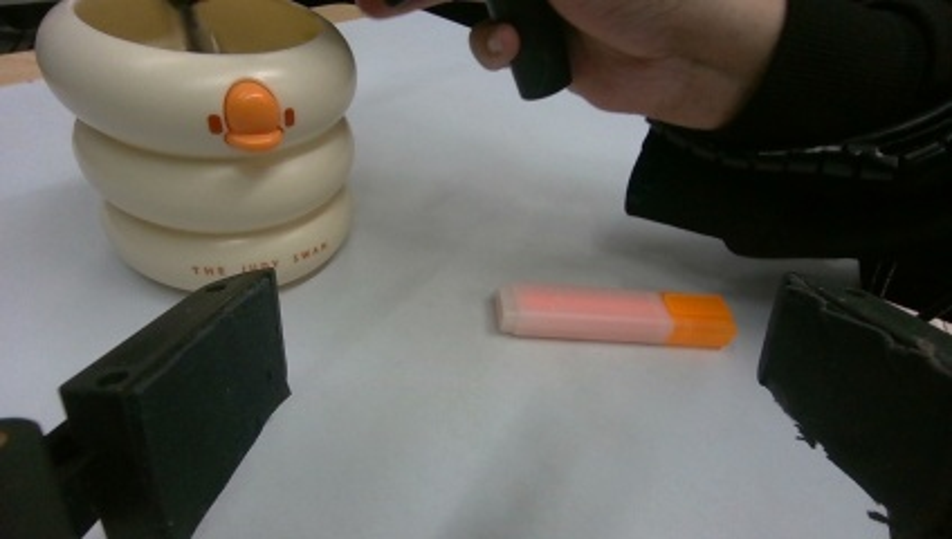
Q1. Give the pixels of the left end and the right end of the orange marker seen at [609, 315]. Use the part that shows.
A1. [496, 309] and [735, 322]

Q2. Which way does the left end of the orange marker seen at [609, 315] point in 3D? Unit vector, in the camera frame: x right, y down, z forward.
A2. x=-0.99, y=-0.06, z=-0.16

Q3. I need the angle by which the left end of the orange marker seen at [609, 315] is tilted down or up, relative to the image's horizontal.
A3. Up by 3 deg.

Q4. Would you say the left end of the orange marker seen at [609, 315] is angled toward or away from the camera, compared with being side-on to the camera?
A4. Toward the camera.

